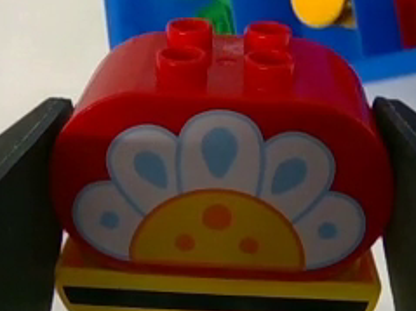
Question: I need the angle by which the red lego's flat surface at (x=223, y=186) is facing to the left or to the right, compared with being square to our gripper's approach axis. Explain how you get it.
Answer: Normal (right, down, forward): x=-0.06, y=0.50, z=-0.86
Fingers: x=0.01, y=-0.87, z=0.49
Result: left by 2 degrees

